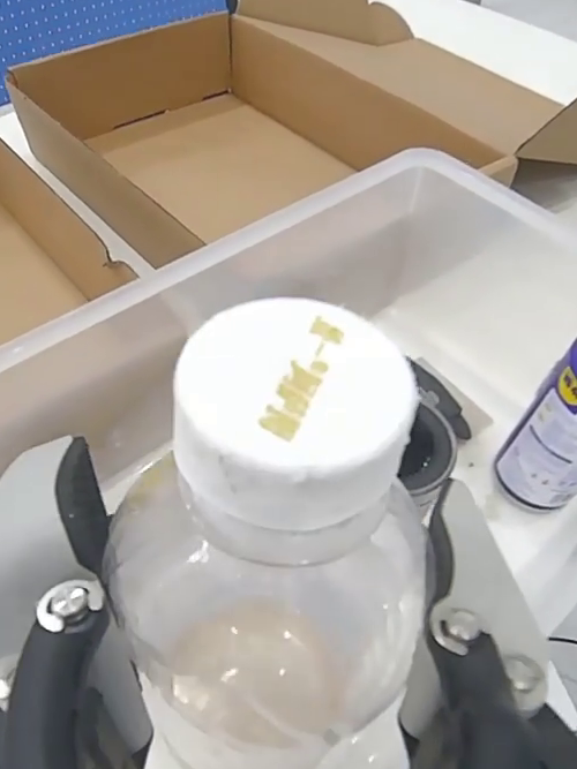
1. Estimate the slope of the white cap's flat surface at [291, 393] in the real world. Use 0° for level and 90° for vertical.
3 degrees
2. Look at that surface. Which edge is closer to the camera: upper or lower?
lower
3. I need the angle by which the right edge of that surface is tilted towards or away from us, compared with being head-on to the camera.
away by 7 degrees
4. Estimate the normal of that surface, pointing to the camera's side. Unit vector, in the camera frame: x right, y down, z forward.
x=0.09, y=-0.65, z=-0.75
